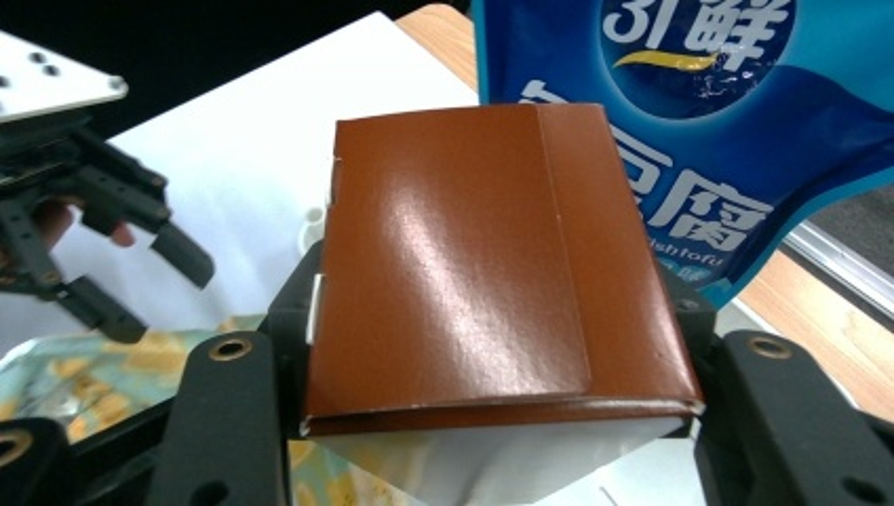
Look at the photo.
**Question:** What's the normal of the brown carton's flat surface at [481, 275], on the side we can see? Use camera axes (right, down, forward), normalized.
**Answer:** [-0.03, -0.53, -0.85]

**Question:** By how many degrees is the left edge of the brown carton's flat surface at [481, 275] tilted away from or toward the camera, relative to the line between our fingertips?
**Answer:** 2° away from the camera

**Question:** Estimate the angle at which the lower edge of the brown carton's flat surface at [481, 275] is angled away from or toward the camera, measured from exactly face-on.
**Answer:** 29° toward the camera

